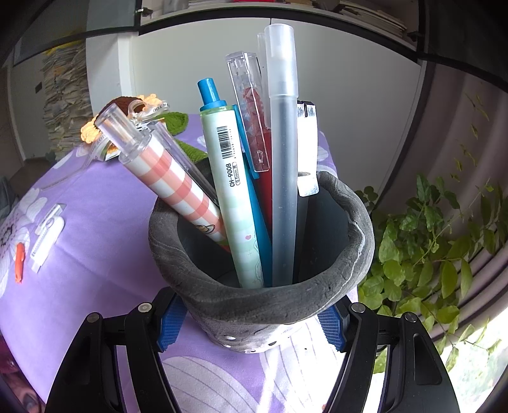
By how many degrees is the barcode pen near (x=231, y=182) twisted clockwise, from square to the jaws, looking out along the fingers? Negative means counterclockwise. -10
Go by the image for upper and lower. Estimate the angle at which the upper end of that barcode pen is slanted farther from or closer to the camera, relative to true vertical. 25° farther
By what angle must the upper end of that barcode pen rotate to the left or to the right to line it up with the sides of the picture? turn it 11° right
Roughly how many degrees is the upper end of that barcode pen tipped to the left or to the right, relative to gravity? 13° left
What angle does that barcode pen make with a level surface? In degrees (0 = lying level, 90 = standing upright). 62°
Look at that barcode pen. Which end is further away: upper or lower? lower
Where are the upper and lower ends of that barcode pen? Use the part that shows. (x=211, y=77) and (x=254, y=289)
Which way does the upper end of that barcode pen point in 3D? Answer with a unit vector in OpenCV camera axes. (-0.17, -0.94, -0.30)
